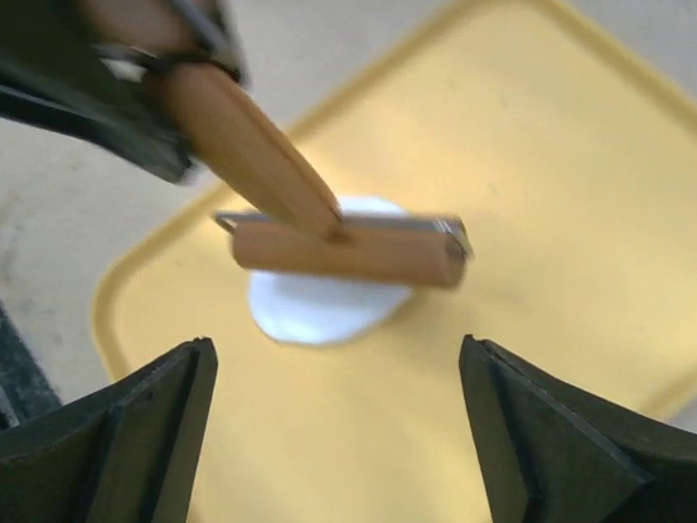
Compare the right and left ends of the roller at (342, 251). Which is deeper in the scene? the left end
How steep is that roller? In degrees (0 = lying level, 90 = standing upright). 9°
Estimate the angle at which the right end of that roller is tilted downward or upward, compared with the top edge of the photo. 2° downward
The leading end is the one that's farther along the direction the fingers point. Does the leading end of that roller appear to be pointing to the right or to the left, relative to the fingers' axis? to the left
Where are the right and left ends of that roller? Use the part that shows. (470, 256) and (213, 247)
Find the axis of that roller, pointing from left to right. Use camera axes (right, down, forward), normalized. x=0.89, y=0.04, z=-0.45
